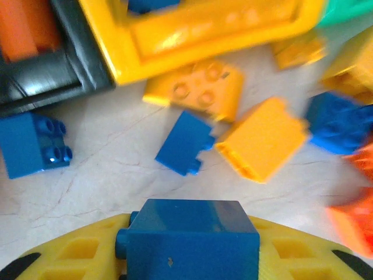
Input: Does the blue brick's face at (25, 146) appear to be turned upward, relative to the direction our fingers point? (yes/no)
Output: Yes.
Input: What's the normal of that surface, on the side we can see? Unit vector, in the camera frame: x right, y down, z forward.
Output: [0.08, -0.04, -1.00]
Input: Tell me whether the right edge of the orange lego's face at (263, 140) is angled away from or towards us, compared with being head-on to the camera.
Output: Away.
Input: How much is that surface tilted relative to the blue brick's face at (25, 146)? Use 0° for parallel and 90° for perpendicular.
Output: 1°.
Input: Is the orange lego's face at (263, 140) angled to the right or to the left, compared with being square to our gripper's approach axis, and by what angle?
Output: Right by 4°.
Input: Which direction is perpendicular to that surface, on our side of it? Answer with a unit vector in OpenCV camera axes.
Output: [0.07, -0.05, -1.00]
